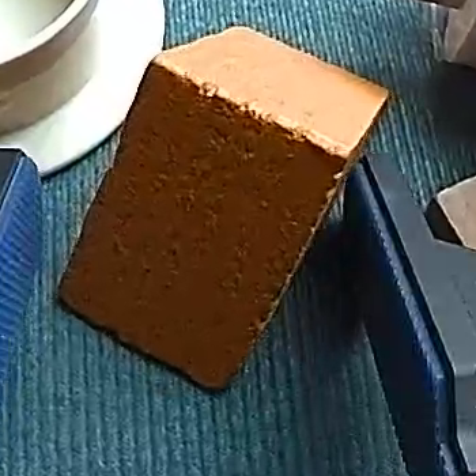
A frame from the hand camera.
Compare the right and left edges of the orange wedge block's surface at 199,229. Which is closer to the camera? right
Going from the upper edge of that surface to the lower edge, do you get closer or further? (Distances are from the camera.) further
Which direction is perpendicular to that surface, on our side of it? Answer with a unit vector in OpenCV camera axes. [-0.29, 0.33, -0.90]
